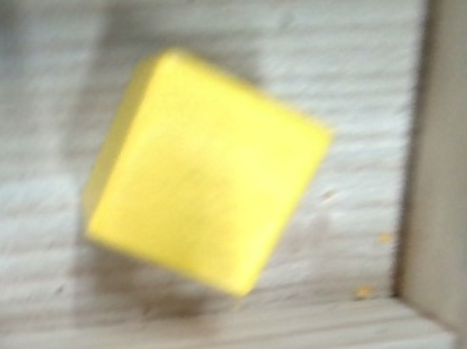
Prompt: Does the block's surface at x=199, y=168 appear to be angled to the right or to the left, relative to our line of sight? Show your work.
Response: Normal (right, down, forward): x=0.26, y=0.09, z=-0.96
Result: Right.

